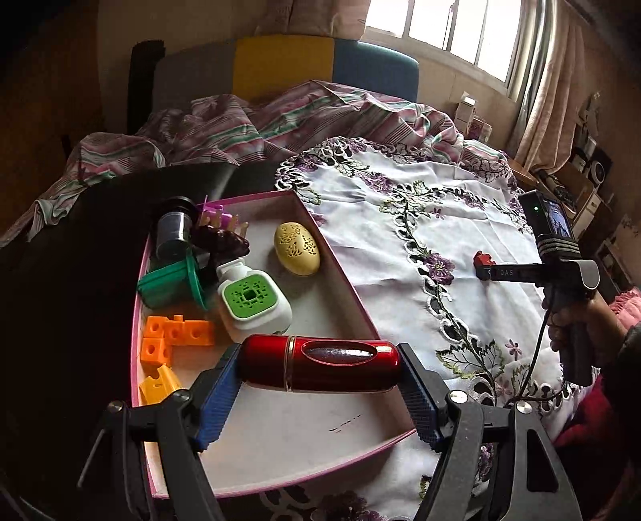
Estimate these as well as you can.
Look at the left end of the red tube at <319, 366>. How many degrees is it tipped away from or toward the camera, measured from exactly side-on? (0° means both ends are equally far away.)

3 degrees toward the camera

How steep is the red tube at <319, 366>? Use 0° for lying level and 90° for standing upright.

3 degrees

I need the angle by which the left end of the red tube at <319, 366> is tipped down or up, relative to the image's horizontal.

3 degrees up

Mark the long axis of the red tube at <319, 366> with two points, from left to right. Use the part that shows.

<239, 358> and <400, 367>

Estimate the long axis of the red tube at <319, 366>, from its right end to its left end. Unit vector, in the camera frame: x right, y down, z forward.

x=-1.00, y=-0.07, z=-0.02

